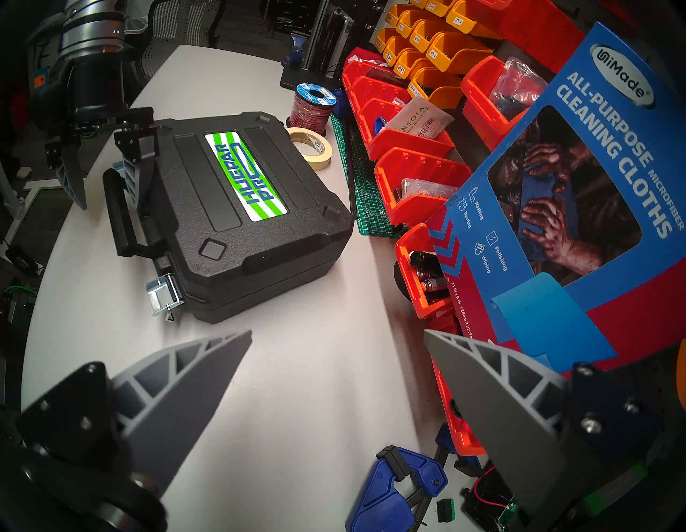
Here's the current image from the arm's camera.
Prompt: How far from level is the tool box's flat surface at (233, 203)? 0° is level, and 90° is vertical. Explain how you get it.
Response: Normal (right, down, forward): [0.36, -0.51, -0.78]
Up: [0.35, -0.51, -0.78]
Result: 0 degrees

